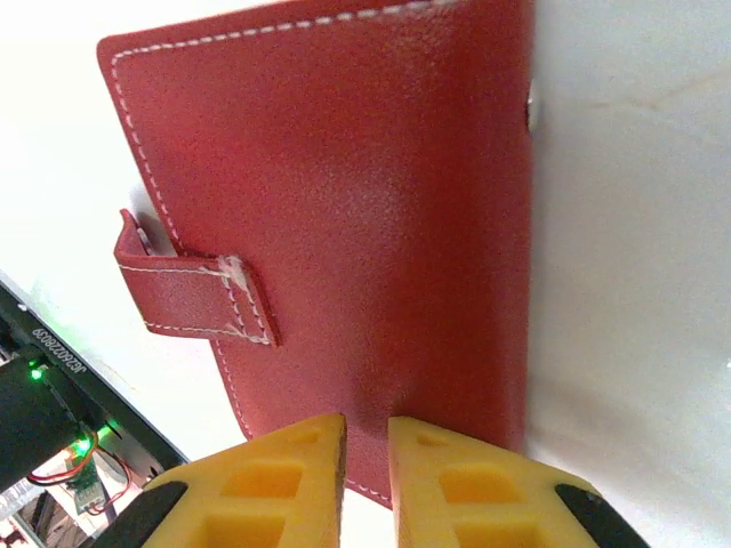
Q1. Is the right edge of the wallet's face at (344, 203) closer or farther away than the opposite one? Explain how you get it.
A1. Normal (right, down, forward): [-0.47, 0.48, -0.74]
Result: Closer

